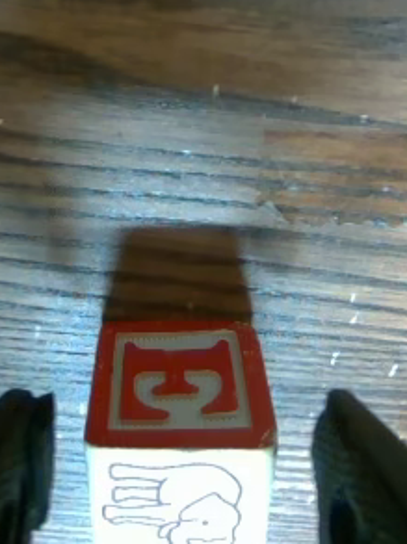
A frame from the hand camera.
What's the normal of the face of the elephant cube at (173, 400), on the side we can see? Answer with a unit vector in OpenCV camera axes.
(-0.02, -0.83, -0.56)
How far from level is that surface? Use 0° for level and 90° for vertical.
89 degrees
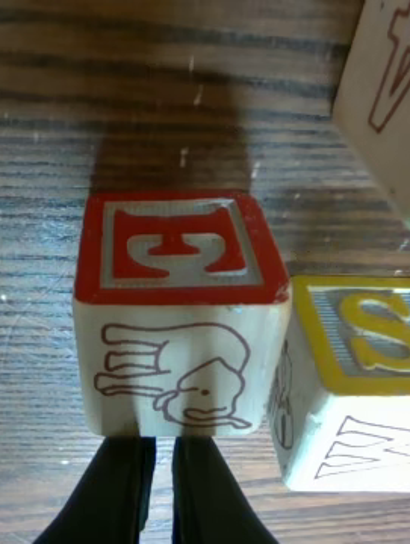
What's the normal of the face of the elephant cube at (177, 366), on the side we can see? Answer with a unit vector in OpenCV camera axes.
(0.07, 0.59, -0.81)
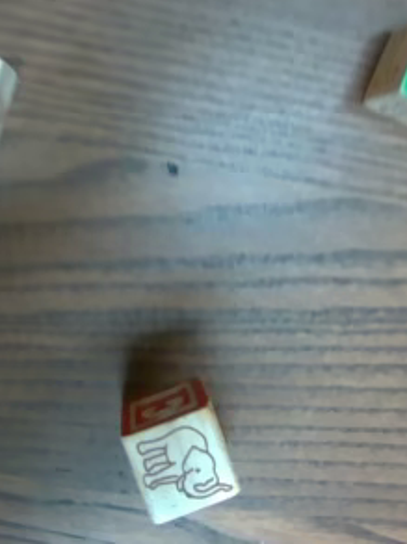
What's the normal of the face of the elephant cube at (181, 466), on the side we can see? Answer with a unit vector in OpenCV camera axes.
(0.12, 0.14, -0.98)
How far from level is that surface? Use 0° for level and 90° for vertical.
0 degrees
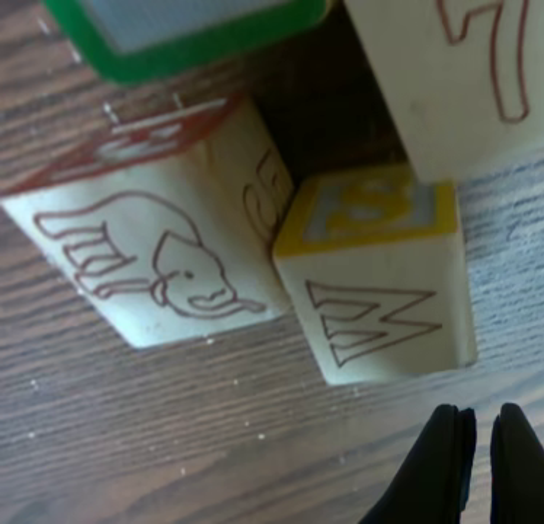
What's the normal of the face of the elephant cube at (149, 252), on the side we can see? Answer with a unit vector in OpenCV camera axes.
(-0.22, 0.57, -0.79)
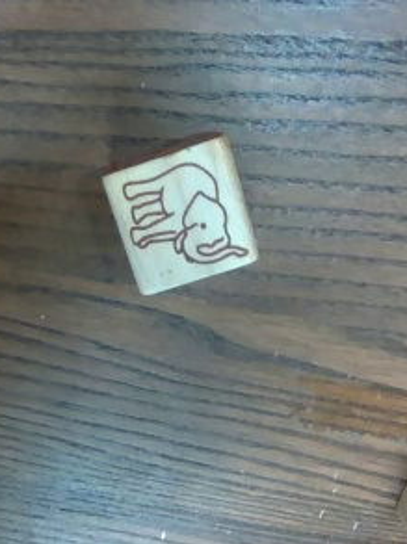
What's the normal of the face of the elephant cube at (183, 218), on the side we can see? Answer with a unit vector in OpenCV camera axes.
(0.10, 0.23, -0.97)
